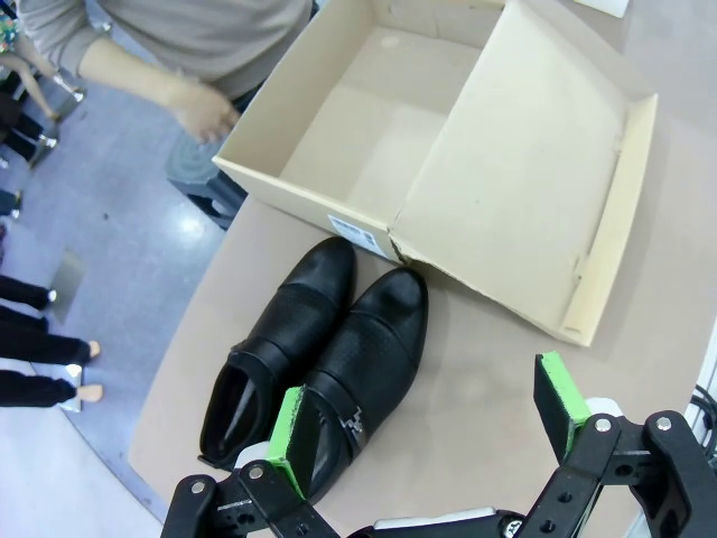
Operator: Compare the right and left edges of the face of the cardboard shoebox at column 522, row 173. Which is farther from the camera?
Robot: Right.
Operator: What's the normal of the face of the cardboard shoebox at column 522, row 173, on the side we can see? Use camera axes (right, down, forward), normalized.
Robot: [0.30, 0.01, -0.96]
